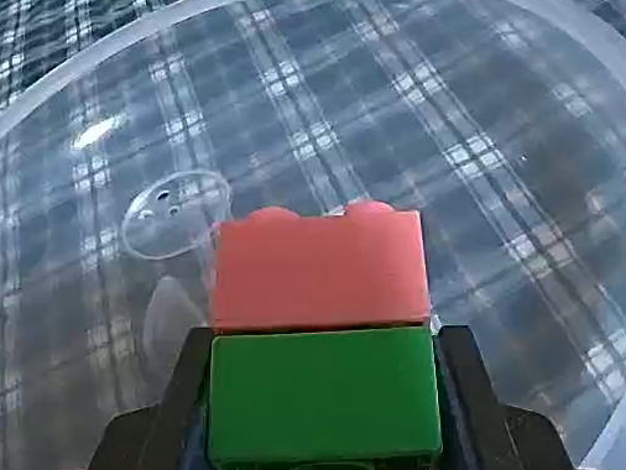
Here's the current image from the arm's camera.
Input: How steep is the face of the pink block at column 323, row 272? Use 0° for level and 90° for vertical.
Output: 18 degrees
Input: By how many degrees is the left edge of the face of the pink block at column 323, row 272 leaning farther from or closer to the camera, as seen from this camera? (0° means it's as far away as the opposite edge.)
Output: 6 degrees farther from the camera
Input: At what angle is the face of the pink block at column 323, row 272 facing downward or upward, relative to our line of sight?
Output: 25 degrees upward
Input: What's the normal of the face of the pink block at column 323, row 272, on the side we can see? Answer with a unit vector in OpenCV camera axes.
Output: [-0.11, -0.47, -0.88]
